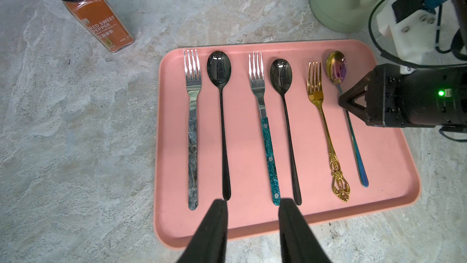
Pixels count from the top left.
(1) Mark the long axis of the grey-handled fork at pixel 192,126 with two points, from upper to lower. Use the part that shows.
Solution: 193,49 and 192,210
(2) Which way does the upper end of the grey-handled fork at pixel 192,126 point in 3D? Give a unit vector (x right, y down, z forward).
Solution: (-0.08, -0.97, 0.22)
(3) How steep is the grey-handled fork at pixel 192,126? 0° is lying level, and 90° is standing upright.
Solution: 1°
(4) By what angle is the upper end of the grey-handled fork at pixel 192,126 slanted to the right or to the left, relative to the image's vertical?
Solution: 0°
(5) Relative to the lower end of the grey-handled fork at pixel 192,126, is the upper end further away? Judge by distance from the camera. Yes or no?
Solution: yes
